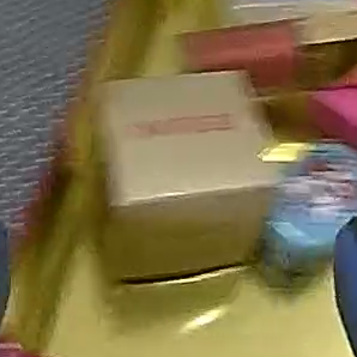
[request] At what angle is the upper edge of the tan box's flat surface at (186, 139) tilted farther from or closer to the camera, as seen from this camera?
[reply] farther by 34°
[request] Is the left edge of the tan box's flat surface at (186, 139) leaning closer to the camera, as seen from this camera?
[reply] yes
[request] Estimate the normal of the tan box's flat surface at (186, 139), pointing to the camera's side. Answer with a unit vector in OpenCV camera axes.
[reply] (0.15, -0.51, -0.85)
